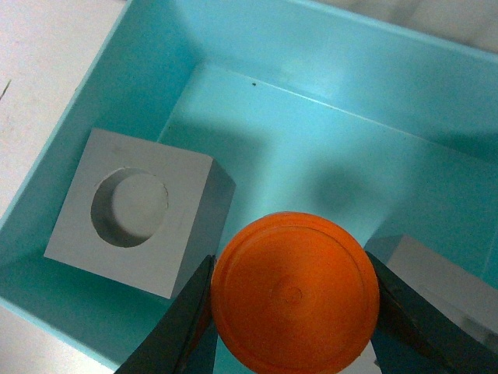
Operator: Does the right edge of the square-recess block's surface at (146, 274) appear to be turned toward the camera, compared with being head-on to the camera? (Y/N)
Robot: Y
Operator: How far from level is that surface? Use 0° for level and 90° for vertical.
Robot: 2 degrees
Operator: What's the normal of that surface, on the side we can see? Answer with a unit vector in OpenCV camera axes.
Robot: [-0.09, -0.24, -0.97]
